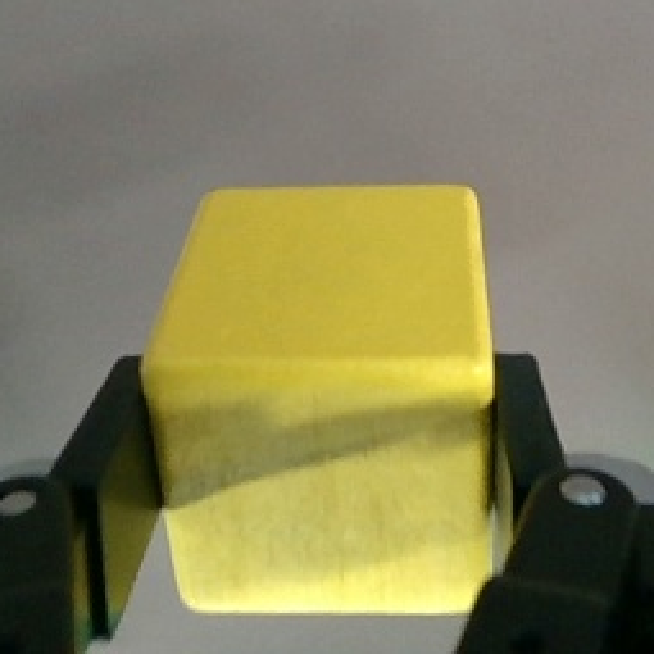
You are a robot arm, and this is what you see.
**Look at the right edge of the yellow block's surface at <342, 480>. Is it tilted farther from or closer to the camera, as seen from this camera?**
Closer to the camera.

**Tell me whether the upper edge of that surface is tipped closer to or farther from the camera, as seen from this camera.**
Closer to the camera.

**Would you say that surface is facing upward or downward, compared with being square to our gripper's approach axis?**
Downward.

